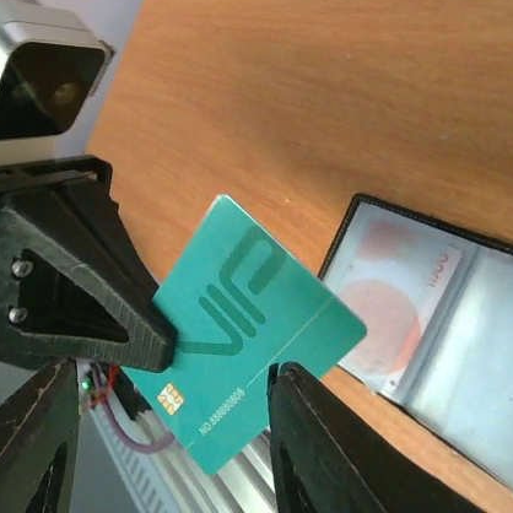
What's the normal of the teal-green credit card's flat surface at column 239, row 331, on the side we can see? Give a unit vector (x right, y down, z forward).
(-0.46, 0.25, -0.85)

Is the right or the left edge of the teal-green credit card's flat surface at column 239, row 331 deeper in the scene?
Left.

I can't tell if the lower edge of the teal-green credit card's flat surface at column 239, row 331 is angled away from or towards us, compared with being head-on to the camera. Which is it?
Away.

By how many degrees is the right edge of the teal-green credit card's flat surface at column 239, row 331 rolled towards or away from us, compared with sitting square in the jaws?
Towards by 37°.

